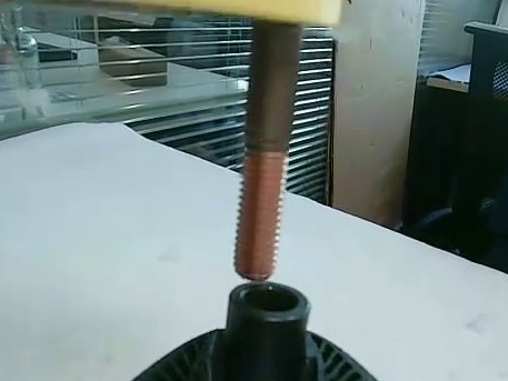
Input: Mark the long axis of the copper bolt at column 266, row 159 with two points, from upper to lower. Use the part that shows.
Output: column 281, row 23 and column 254, row 280
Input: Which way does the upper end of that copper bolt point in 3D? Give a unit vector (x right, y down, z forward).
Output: [0.10, -0.95, -0.29]
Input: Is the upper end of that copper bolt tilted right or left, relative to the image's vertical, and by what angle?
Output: right by 6°
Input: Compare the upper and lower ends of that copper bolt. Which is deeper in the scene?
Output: the lower end
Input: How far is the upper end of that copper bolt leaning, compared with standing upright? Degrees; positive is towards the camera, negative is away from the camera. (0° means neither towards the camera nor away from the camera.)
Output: -5
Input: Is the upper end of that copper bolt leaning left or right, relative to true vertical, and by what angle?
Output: right by 2°
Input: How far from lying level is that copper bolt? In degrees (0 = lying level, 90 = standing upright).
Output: 85°
